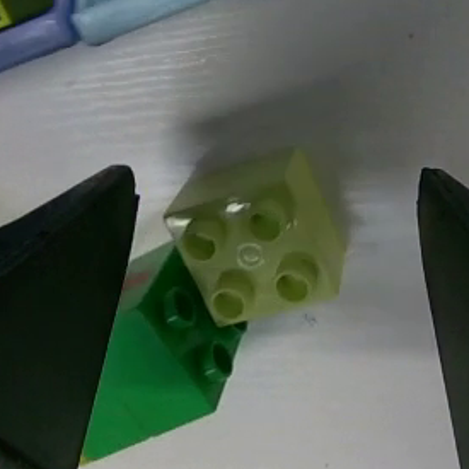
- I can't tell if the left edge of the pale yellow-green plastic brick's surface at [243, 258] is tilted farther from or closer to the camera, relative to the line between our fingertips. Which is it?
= farther
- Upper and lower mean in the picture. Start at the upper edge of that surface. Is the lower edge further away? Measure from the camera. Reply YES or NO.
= YES
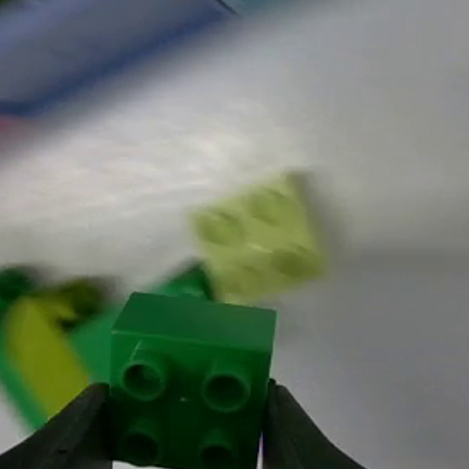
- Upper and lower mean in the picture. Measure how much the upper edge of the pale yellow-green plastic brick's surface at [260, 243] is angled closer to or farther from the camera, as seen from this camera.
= 5 degrees closer
